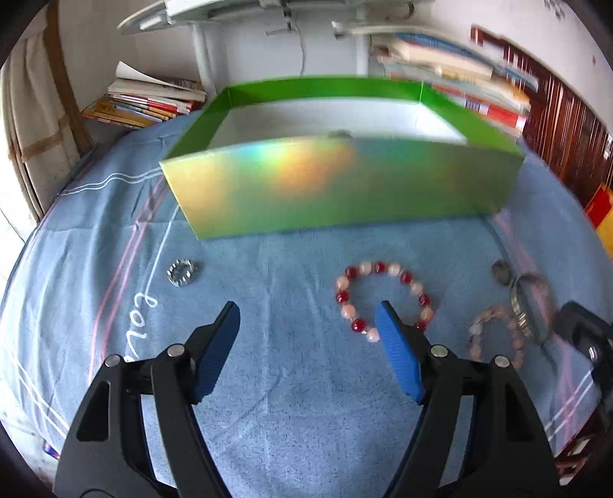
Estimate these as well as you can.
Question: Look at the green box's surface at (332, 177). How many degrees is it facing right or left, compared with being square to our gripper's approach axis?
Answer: right by 6 deg

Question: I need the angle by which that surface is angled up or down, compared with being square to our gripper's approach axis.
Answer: down by 36 deg

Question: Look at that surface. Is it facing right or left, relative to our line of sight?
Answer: right

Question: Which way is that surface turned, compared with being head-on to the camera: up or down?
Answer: down

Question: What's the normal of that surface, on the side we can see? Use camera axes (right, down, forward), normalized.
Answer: (0.08, 0.79, -0.61)

